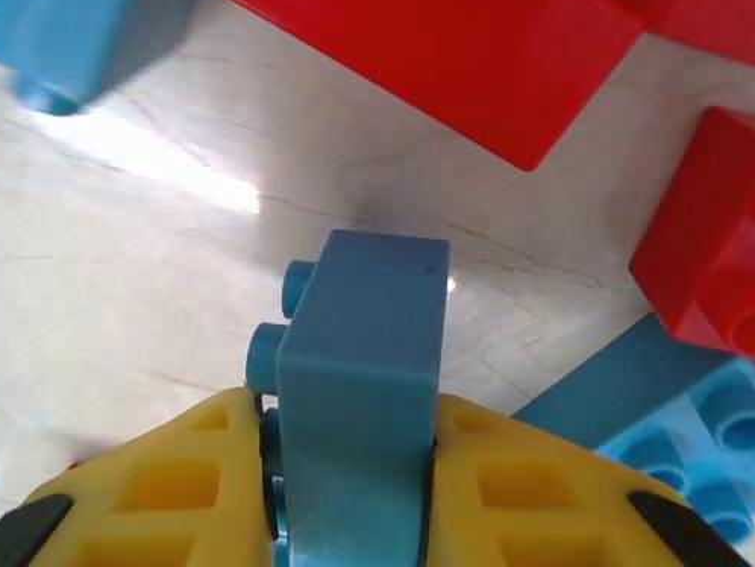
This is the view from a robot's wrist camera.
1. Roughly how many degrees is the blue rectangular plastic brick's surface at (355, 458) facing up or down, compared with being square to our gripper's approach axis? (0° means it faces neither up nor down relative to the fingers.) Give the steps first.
Normal (right, down, forward): x=-0.13, y=0.56, z=-0.82
Fingers: x=-0.05, y=-0.55, z=0.83
Result: 1° down.
